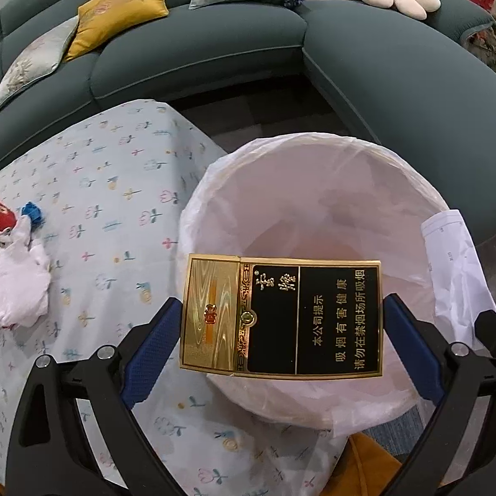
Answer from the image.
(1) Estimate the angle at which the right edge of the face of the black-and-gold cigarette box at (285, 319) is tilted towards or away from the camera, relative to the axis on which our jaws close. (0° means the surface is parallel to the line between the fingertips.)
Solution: 2 degrees towards the camera
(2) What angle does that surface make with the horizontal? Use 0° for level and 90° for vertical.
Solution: 6 degrees
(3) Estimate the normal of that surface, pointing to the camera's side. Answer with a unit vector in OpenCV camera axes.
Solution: x=-0.13, y=-0.32, z=-0.94
